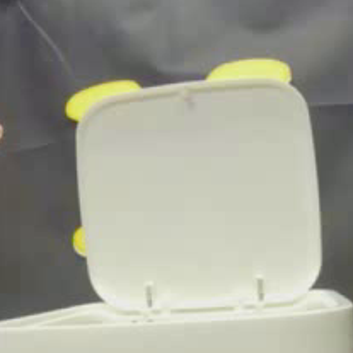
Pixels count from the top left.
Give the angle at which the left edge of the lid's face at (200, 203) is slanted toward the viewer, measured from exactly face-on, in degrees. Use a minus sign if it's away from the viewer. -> -14
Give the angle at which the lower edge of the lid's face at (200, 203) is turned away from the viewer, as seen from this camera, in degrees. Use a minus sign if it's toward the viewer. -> -5
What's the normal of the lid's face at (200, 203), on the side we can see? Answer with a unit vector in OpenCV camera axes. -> x=-0.29, y=-0.15, z=-0.95
